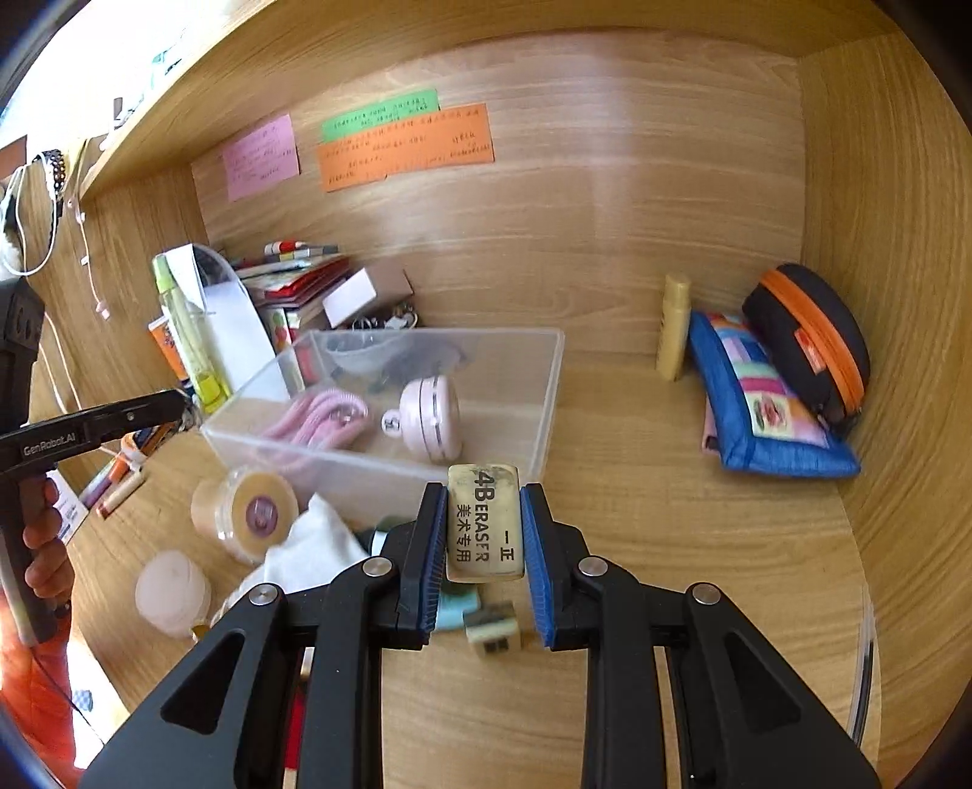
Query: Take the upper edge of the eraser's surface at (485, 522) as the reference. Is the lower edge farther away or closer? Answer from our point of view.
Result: Closer.
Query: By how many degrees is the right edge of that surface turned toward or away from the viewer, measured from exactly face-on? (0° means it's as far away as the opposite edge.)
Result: 0 degrees.
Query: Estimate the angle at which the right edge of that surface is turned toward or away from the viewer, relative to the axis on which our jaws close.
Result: 1 degree toward the viewer.
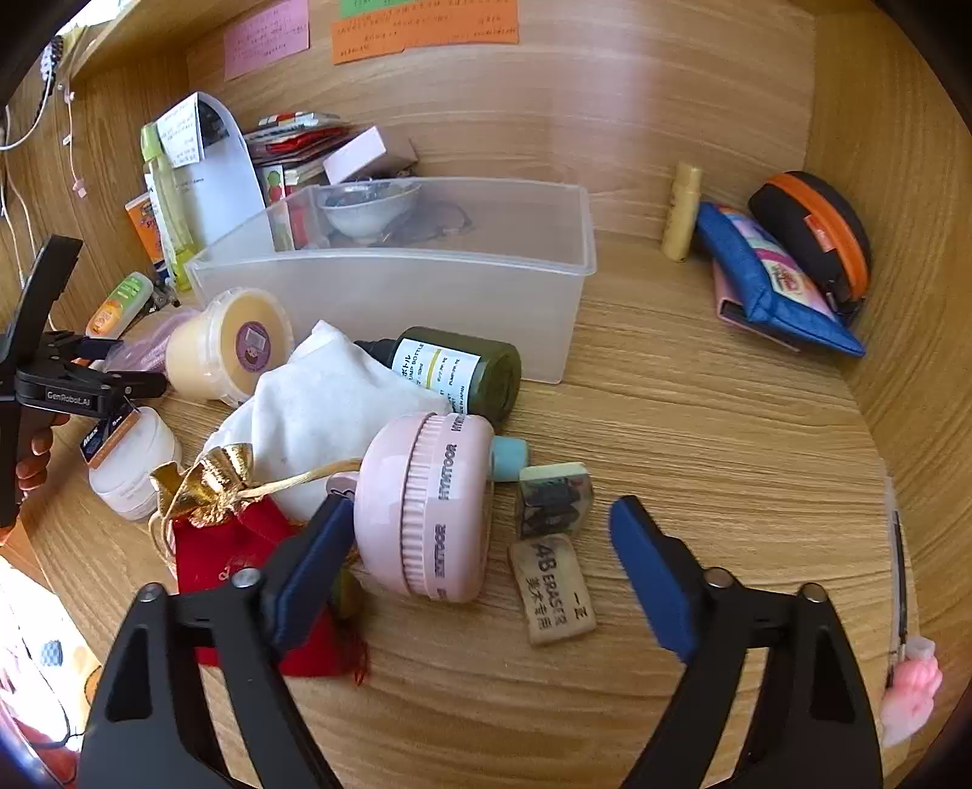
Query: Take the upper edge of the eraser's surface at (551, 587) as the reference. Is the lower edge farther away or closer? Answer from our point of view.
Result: Closer.
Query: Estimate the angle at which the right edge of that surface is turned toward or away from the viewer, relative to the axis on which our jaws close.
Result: 7 degrees toward the viewer.
